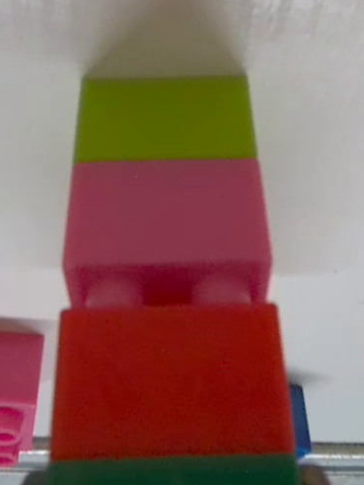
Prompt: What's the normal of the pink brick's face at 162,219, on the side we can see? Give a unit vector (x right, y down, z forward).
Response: (0.02, -0.63, -0.78)

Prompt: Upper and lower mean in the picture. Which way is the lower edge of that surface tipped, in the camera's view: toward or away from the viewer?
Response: Toward.

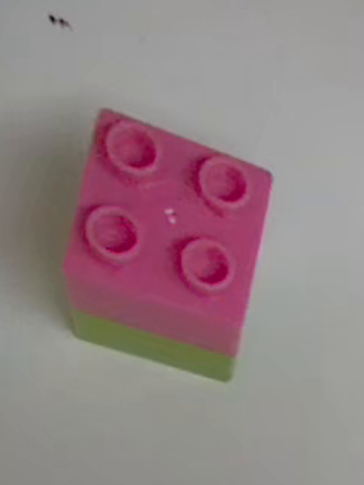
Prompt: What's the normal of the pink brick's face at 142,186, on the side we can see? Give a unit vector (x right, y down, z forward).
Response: (-0.04, -0.35, -0.94)

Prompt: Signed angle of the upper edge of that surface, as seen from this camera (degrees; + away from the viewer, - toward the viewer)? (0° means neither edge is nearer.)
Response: 23

